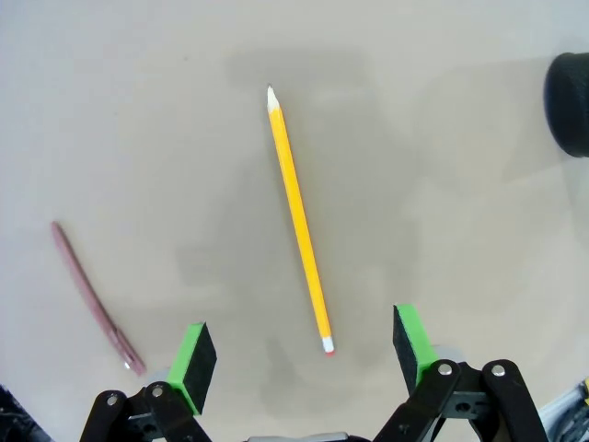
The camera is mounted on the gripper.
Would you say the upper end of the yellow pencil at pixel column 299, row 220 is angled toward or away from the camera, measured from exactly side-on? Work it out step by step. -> Ends: upper column 268, row 86; lower column 330, row 354
Axis, lower to upper (right, down, forward): [-0.22, -0.93, -0.29]
Result: Toward.
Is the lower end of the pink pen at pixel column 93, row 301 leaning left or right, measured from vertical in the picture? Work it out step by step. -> Ends: lower column 142, row 374; upper column 52, row 222
Result: Right.
